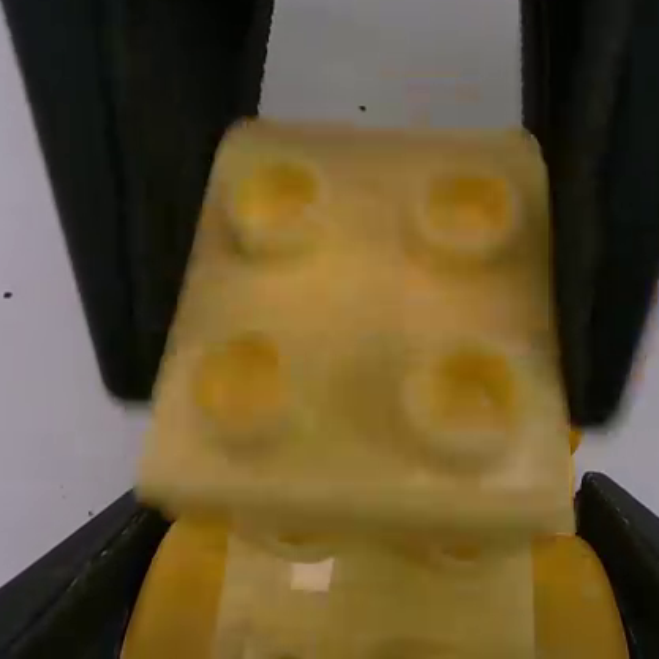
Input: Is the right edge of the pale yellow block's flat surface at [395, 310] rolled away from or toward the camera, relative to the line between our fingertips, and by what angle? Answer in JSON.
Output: {"direction": "toward", "degrees": 1}
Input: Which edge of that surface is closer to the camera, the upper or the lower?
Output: lower
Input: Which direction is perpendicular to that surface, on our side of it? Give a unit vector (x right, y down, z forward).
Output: [-0.08, -0.21, -0.97]
